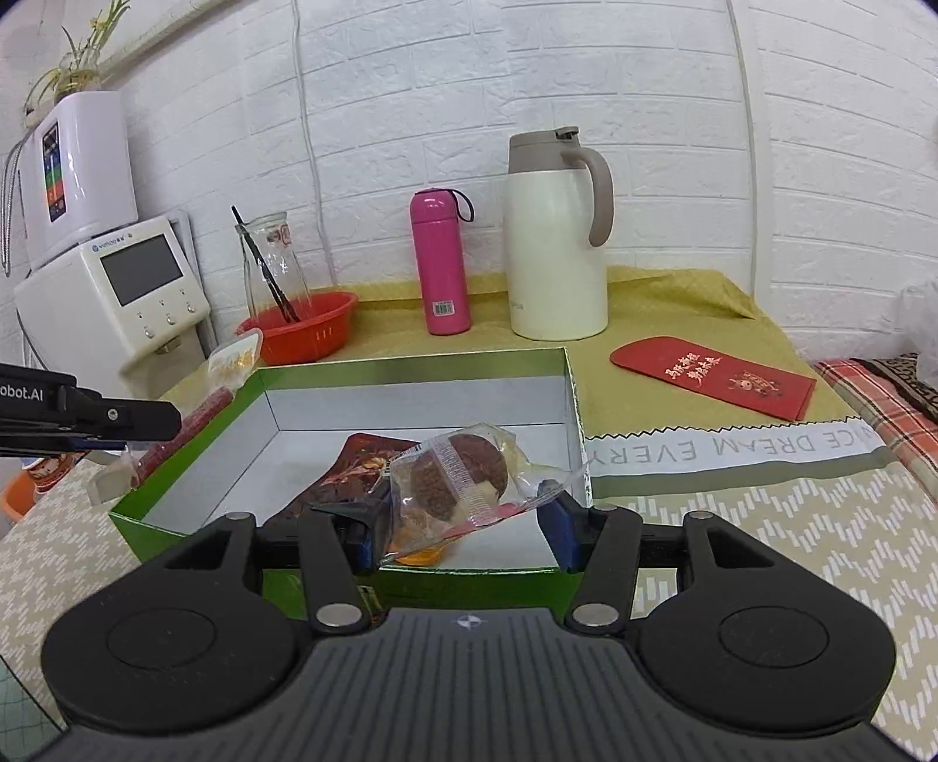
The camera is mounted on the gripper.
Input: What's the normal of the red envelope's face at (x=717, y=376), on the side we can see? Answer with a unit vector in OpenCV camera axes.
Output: x=-0.14, y=-0.89, z=-0.44
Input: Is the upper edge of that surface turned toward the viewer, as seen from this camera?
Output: No
